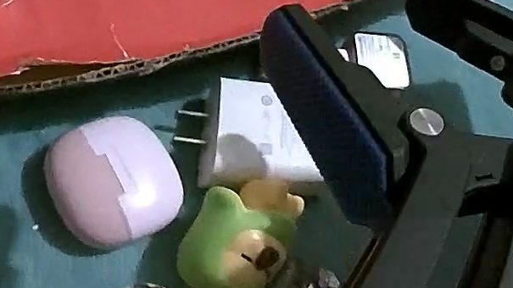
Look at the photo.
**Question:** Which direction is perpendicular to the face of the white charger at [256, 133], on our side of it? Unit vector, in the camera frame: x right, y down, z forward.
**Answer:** [0.33, -0.39, -0.86]

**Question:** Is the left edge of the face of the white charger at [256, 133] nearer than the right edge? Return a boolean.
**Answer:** true

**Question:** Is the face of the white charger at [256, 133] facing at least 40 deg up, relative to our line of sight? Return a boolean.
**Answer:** false

